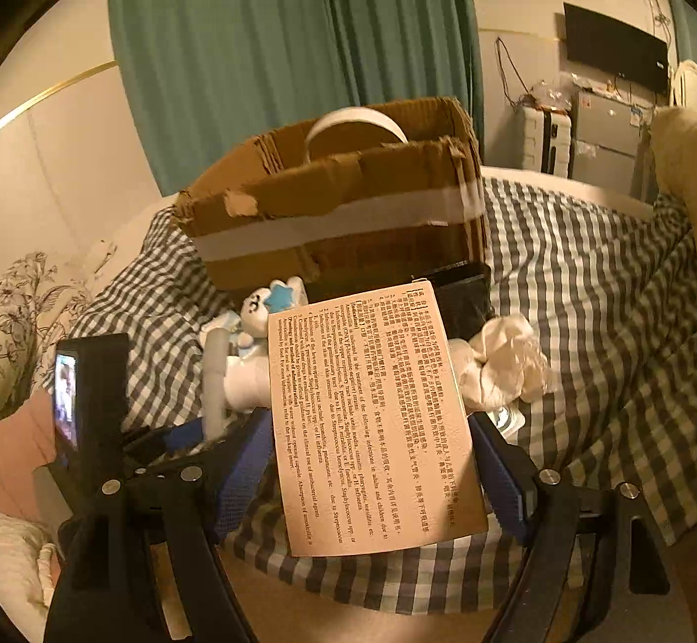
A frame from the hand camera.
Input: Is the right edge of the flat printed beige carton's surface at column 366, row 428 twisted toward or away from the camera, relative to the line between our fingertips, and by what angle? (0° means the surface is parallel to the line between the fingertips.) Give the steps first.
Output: Normal (right, down, forward): [-0.19, -0.42, -0.89]
Line between the fingertips: [1.00, 0.00, -0.07]
Result: 7° toward the camera.
